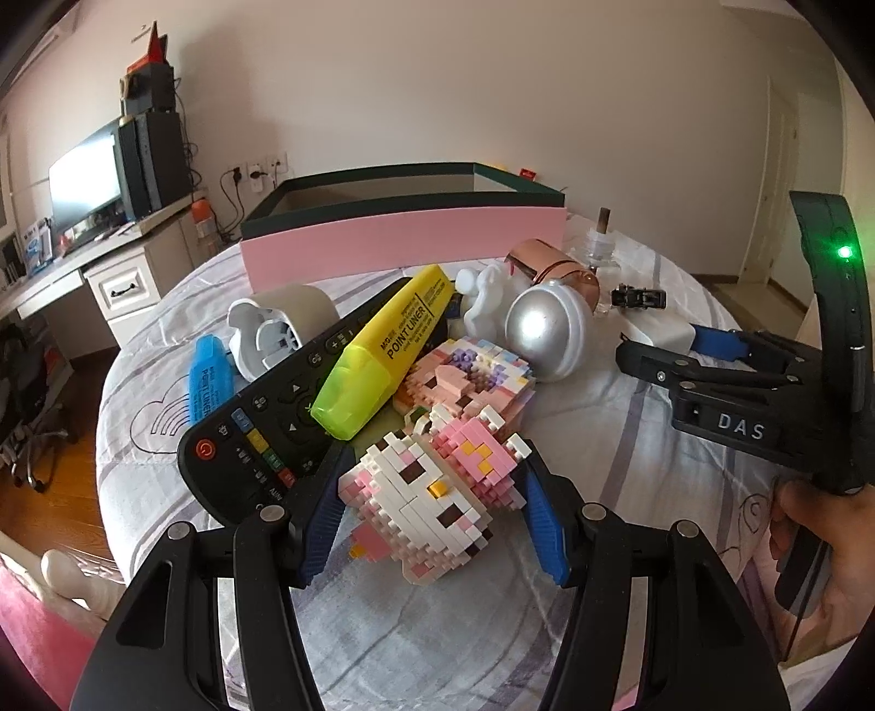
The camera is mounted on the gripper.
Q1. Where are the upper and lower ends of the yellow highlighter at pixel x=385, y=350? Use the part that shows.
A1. x=443, y=269 and x=328, y=433

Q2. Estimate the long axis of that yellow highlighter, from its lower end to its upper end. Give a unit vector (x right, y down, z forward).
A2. (0.37, -0.68, 0.64)

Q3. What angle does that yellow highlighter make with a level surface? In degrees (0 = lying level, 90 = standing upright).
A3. 8°

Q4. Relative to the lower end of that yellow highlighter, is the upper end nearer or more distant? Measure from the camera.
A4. more distant

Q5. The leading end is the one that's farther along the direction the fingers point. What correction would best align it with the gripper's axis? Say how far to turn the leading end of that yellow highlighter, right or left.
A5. turn it left by 27°

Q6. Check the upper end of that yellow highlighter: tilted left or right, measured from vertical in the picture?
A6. right

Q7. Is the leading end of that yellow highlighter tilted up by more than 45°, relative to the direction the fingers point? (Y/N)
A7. N

